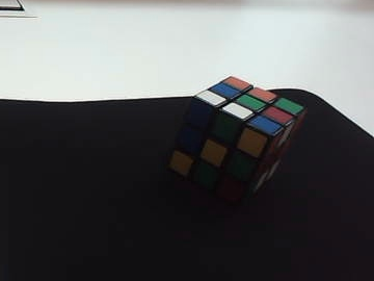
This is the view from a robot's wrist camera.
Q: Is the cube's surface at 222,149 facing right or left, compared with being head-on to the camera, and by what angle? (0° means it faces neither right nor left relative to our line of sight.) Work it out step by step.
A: Normal (right, down, forward): [-0.46, 0.33, -0.82]
Result: left by 26 deg
